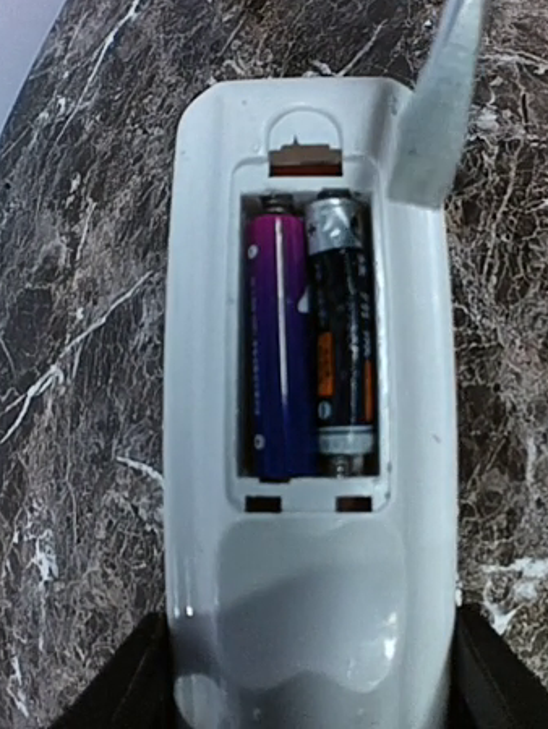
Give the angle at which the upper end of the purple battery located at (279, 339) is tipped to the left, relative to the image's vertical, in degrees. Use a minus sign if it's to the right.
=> 2
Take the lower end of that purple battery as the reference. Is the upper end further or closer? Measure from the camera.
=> further
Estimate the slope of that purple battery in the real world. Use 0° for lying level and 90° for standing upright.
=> 6 deg
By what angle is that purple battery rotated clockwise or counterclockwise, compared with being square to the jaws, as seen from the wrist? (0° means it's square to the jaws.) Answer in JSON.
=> {"direction": "CCW", "degrees": 1}
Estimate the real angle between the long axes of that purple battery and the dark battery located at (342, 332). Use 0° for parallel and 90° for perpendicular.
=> 1 deg
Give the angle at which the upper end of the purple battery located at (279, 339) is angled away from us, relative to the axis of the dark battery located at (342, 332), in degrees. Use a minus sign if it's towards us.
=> 0
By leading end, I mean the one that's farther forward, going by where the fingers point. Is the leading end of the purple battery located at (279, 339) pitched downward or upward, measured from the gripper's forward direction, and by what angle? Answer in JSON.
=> {"direction": "up", "degrees": 57}
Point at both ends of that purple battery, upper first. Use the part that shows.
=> (275, 198) and (284, 480)
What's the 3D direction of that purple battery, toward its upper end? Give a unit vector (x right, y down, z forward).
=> (-0.03, -0.99, 0.11)
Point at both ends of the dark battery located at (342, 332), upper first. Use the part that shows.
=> (333, 190) and (350, 475)
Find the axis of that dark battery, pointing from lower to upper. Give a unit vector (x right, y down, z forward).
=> (-0.04, -0.99, 0.11)
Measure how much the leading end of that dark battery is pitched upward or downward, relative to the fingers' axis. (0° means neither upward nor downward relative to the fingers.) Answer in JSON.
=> {"direction": "up", "degrees": 58}
